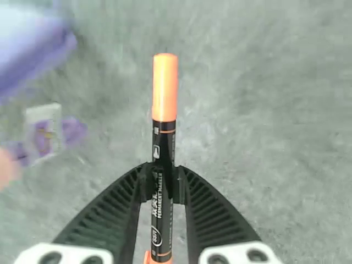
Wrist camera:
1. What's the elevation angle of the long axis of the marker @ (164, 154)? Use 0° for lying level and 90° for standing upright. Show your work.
Ends: upper (167, 53); lower (160, 263)
Axis, lower to upper (right, down, forward): [0.04, -0.97, -0.22]
Up: [0.02, 0.28, -0.96]
Result: 3°
